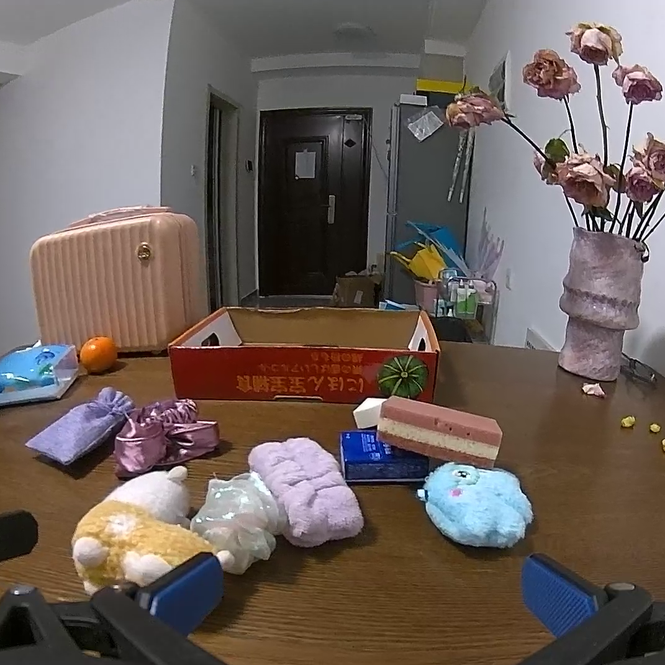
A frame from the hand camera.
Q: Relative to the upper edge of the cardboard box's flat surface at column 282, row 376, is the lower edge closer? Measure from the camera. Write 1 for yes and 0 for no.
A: 0
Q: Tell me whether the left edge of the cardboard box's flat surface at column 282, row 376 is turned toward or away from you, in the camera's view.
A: Away from me.
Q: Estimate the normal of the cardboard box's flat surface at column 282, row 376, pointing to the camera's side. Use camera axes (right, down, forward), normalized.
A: x=-0.10, y=0.29, z=-0.95
